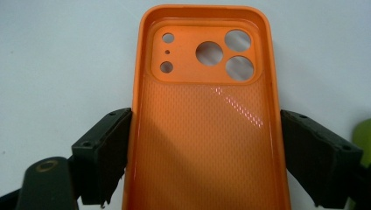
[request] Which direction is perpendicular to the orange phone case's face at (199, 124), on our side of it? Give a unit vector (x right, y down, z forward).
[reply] [0.00, -0.28, -0.96]
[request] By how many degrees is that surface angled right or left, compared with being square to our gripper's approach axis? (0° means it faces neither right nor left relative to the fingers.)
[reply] 1° left
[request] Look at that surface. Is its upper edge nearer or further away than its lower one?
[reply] further away
